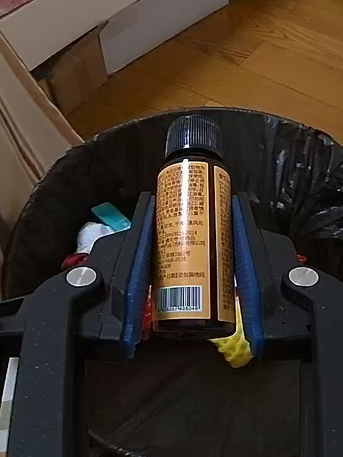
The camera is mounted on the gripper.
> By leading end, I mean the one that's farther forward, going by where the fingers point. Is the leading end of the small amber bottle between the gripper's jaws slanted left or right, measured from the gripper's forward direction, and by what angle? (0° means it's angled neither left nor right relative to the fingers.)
1° left.
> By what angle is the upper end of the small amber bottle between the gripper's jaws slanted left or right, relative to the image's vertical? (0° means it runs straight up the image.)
1° left.
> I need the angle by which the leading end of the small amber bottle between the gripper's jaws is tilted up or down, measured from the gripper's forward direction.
34° up.
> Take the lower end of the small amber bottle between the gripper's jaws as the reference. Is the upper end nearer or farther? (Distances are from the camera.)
Farther.
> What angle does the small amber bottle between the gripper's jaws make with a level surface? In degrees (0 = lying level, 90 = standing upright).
4°.
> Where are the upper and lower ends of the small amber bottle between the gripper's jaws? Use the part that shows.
column 191, row 114 and column 195, row 340
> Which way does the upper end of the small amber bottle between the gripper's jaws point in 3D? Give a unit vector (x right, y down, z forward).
[0.01, -0.92, 0.39]
